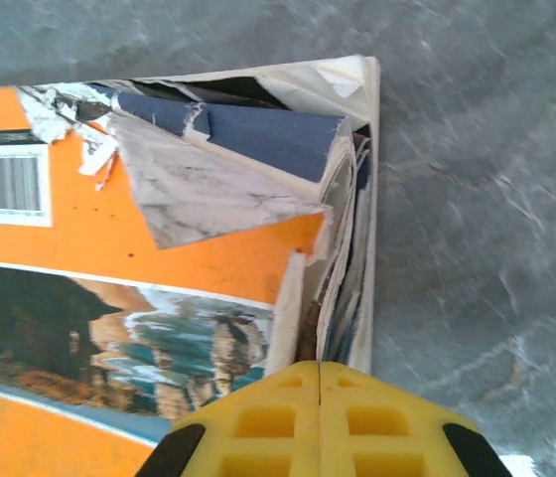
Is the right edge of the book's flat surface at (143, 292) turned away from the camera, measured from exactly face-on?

No.

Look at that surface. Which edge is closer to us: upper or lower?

Upper.

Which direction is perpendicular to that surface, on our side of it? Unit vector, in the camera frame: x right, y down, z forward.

x=-0.40, y=0.13, z=-0.91

